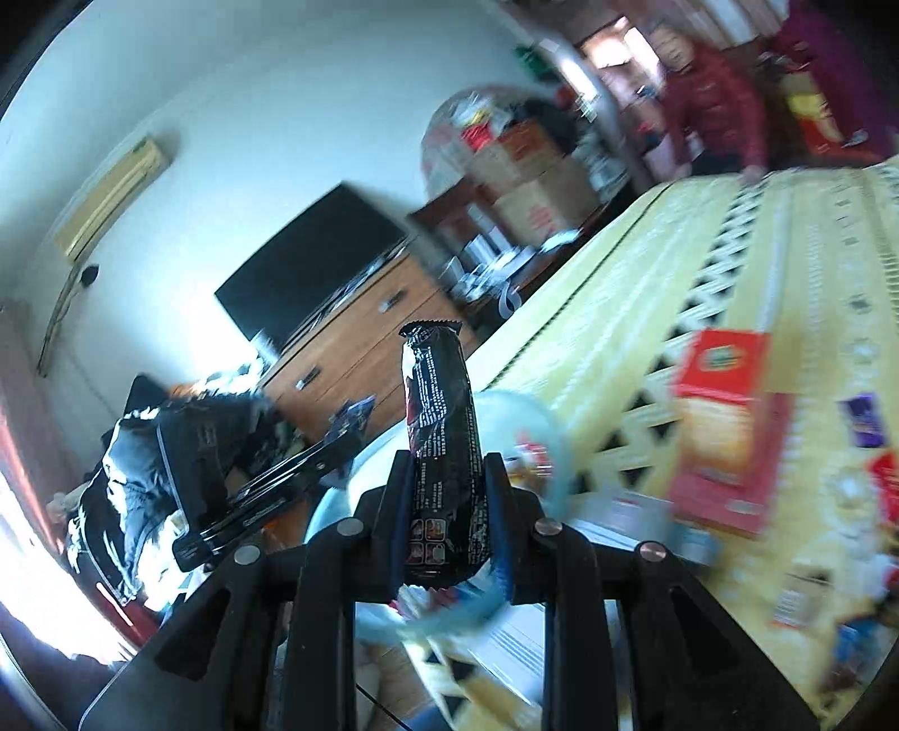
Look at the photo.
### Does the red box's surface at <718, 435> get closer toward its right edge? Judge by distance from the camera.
yes

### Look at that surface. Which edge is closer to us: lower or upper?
upper

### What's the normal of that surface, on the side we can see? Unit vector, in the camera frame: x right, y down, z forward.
(-0.65, 0.70, -0.29)

